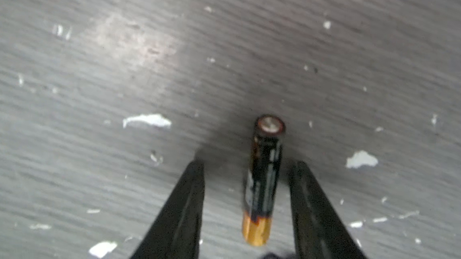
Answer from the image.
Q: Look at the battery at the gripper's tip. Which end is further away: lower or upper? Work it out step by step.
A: Ends: lower x=253, y=245; upper x=271, y=115
Axis, upper to lower (right, down, forward): (-0.08, 0.81, 0.58)
Result: lower
